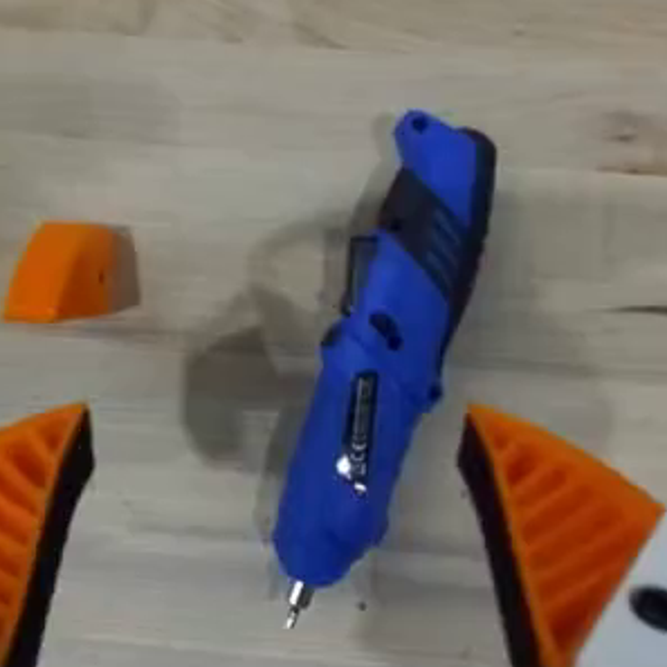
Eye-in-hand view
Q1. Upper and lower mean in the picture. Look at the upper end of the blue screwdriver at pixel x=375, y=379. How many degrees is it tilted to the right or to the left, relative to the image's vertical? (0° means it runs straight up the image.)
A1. right by 19°

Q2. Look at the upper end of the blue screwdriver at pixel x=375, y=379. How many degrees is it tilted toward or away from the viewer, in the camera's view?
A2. toward by 3°

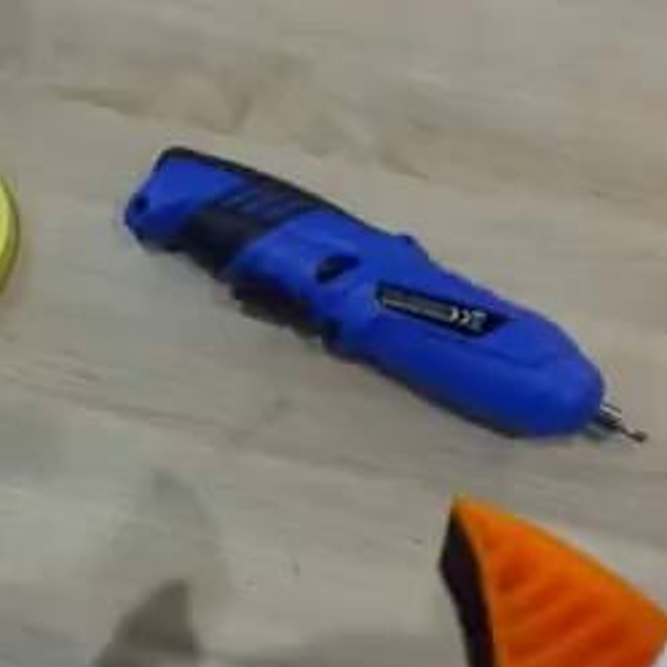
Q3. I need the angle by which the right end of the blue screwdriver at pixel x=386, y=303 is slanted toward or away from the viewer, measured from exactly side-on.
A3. toward by 6°

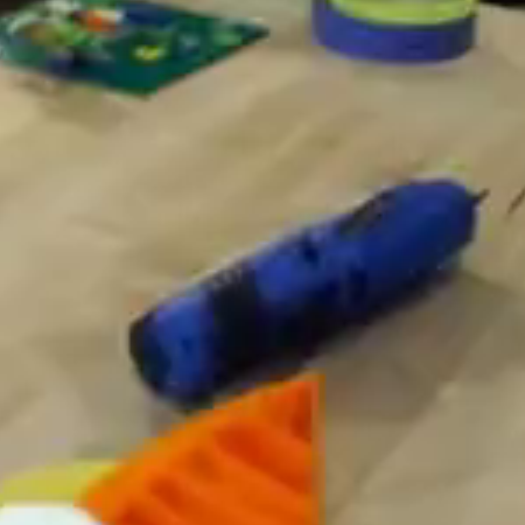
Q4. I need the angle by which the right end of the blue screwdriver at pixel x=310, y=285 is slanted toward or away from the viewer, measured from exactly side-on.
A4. away by 39°

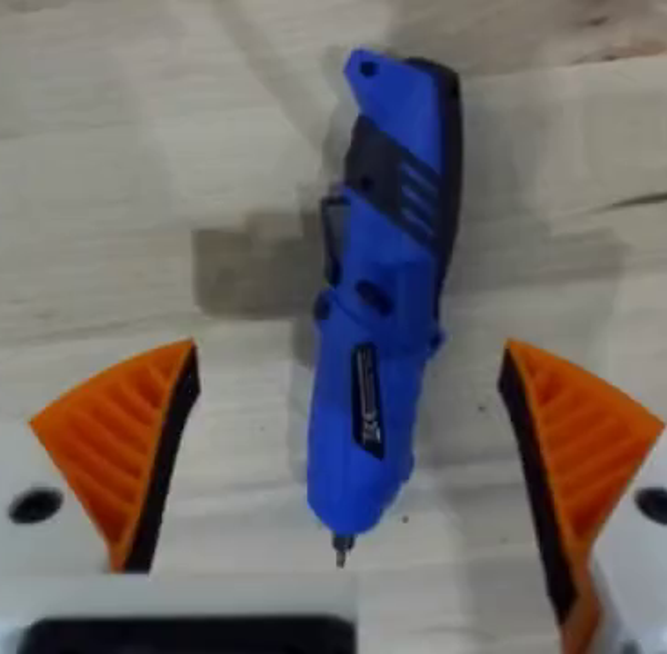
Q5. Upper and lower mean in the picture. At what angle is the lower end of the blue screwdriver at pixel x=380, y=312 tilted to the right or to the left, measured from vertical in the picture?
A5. left by 8°

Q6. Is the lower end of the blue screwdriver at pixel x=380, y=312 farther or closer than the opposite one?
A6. farther

